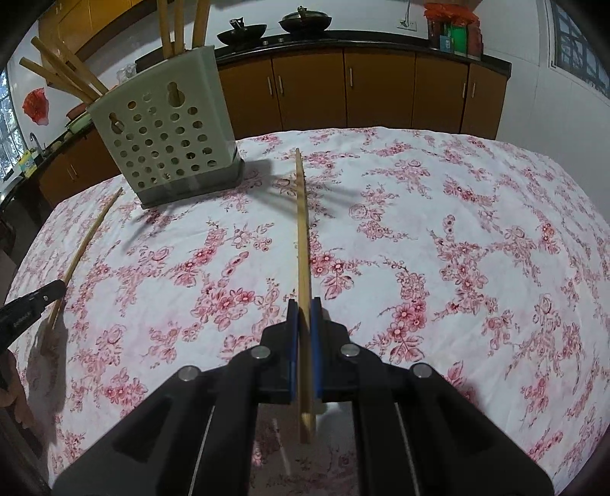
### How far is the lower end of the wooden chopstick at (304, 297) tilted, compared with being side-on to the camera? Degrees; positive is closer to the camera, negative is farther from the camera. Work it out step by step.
Ends: lower (307, 443); upper (300, 148)
Axis, upper to lower (right, down, forward): [0.02, 0.77, -0.63]
Result: 43

